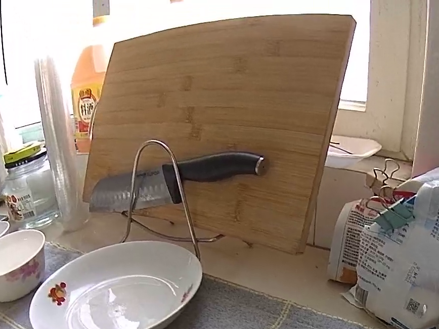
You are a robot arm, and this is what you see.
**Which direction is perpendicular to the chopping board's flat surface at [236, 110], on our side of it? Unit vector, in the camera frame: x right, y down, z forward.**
x=-0.60, y=-0.14, z=-0.79

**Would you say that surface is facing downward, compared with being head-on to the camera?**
no

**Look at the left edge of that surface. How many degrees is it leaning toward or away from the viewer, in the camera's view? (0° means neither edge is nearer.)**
away by 35°

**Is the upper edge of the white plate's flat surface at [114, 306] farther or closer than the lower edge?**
farther

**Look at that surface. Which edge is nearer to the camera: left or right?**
right

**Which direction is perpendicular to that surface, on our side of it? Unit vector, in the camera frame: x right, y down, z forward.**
x=-0.08, y=-0.96, z=-0.28

